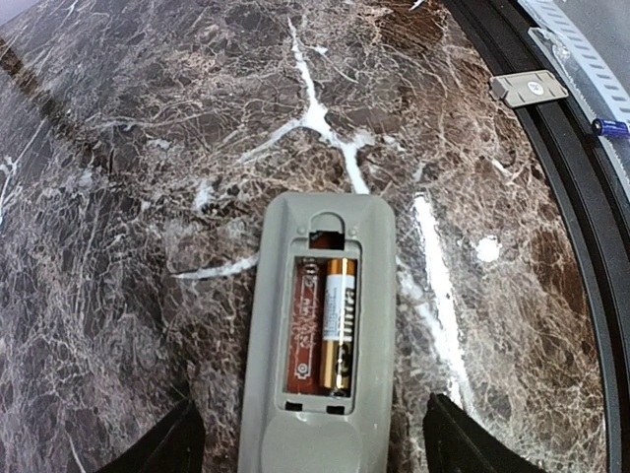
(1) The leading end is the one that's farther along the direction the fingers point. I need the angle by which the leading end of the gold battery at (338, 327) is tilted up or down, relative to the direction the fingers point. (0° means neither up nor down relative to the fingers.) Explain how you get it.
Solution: Ends: upper (340, 258); lower (335, 395)
Axis, lower to upper (right, down, forward): [0.05, -0.93, 0.36]
Fingers: [-0.02, -0.40, 0.92]
Result: Up by 45°.
